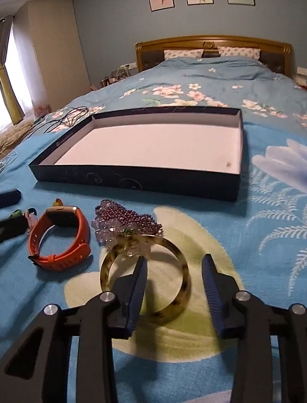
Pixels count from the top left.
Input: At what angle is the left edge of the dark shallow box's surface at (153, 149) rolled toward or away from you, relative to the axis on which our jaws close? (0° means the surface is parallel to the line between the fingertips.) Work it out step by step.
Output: Normal (right, down, forward): x=-0.19, y=-0.69, z=-0.70
Line between the fingertips: x=1.00, y=0.00, z=-0.10
Result: Away by 7°.
